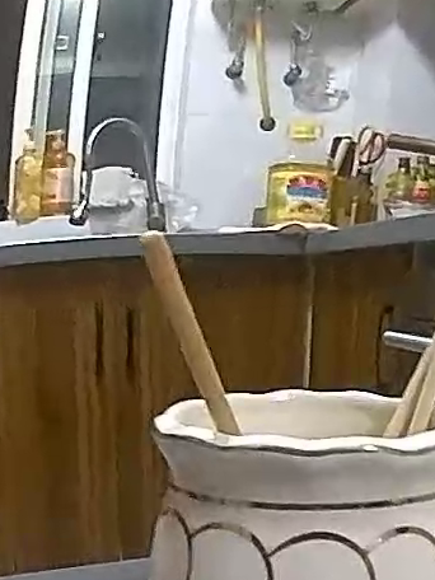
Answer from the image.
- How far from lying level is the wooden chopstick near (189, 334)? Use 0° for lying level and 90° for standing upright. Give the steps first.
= Ends: upper (147, 231); lower (231, 438)
Axis, lower to upper (right, down, forward): (-0.34, -0.90, -0.28)
Up: (0.02, -1.00, -0.01)
Result: 64 degrees.
